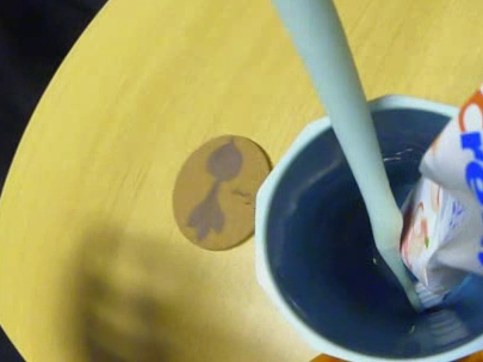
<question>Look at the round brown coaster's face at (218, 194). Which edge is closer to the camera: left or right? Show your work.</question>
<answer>Normal (right, down, forward): (-0.52, -0.25, -0.82)
Result: the right edge</answer>
